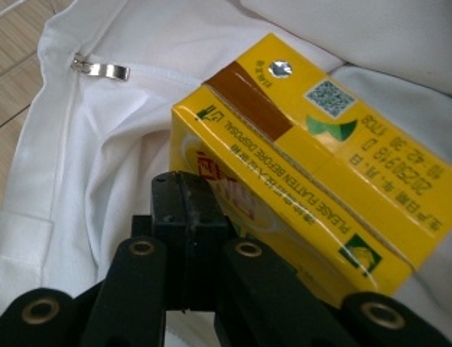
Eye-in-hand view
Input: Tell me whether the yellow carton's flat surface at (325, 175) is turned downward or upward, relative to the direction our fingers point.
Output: up
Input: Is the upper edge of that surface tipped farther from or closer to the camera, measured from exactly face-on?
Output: farther
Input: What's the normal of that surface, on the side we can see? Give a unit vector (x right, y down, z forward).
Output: x=0.15, y=-0.33, z=-0.93
